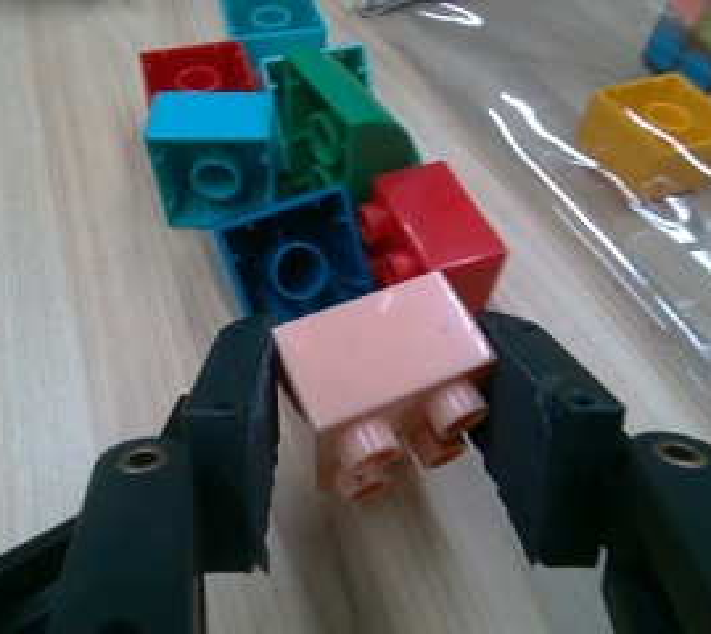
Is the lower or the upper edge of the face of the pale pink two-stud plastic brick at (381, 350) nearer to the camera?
lower
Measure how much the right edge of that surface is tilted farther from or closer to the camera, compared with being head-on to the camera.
farther by 8 deg
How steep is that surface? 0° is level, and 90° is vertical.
3 deg
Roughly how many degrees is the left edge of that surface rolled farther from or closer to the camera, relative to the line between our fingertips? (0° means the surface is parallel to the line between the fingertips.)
closer by 2 deg
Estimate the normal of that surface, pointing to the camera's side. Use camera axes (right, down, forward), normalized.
x=0.08, y=-0.53, z=-0.85
